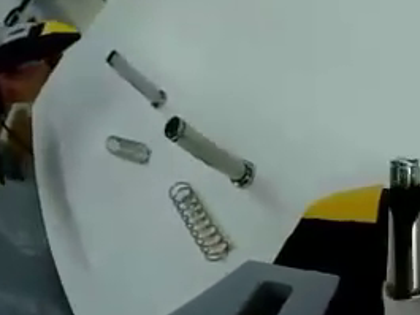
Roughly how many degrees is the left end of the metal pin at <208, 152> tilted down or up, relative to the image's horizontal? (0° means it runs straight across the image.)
33 deg up
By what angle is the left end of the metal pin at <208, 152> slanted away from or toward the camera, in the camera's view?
43 deg toward
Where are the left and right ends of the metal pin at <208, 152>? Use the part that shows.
<166, 123> and <252, 179>
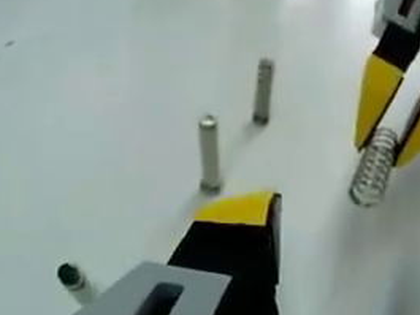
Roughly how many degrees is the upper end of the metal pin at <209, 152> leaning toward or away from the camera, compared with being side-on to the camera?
43 deg toward
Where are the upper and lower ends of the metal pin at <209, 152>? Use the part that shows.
<207, 114> and <212, 190>
